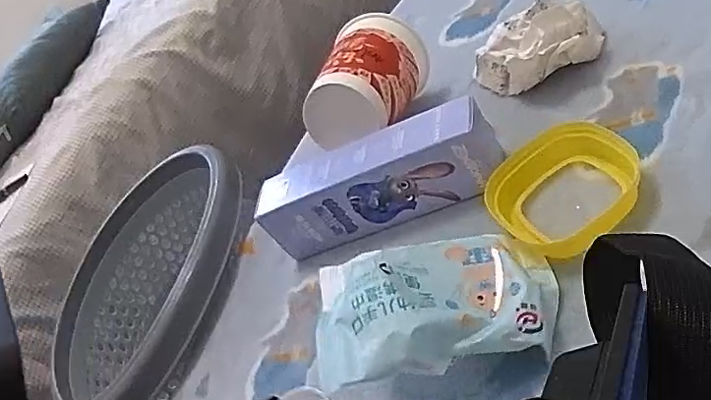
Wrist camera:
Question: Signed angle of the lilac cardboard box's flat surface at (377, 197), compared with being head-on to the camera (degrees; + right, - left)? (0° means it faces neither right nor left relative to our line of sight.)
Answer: -10

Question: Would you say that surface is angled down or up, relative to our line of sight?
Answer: Down.

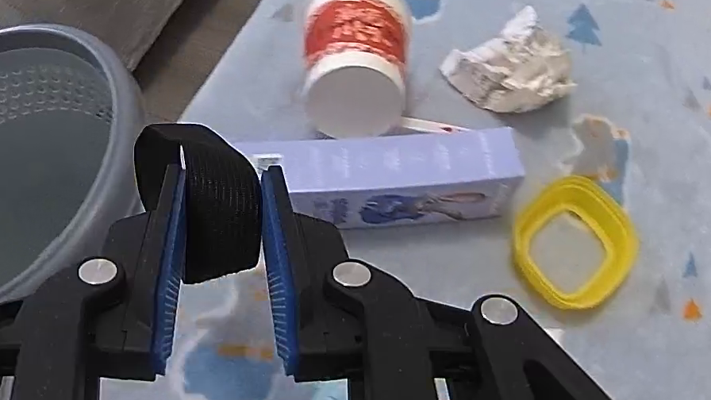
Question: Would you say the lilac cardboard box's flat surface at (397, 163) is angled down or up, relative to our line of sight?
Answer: Up.

